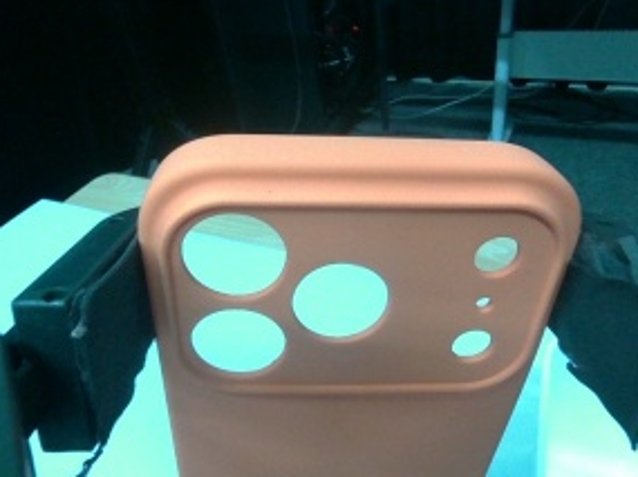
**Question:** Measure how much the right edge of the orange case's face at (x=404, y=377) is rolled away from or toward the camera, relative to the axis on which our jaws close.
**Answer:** 0 degrees

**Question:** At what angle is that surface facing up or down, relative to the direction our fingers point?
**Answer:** 8 degrees down

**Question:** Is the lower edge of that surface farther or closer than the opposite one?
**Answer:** Farther

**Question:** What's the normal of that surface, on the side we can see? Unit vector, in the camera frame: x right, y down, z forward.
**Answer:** (0.04, 0.49, -0.87)

